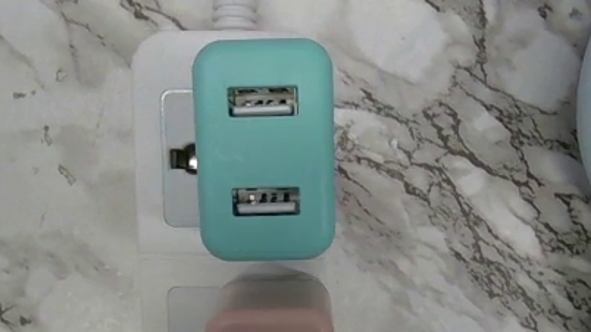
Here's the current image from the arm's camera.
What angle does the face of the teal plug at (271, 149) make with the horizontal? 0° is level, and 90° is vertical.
1°.
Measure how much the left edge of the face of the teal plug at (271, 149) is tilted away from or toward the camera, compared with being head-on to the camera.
4° away from the camera.
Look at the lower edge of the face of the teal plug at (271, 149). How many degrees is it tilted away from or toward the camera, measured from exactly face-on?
2° toward the camera.
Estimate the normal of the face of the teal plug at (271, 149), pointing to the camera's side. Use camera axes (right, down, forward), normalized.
x=-0.03, y=-0.02, z=-1.00
